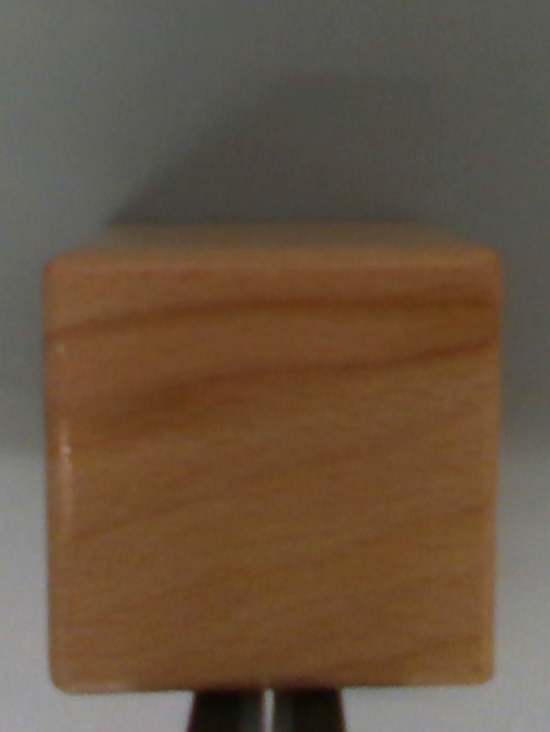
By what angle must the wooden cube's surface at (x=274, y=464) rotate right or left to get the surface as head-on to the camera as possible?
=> turn it 1° left
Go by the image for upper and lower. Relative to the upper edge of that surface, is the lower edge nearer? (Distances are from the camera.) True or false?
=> false
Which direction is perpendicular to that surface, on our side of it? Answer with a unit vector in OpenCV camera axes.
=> (0.01, 0.18, -0.98)
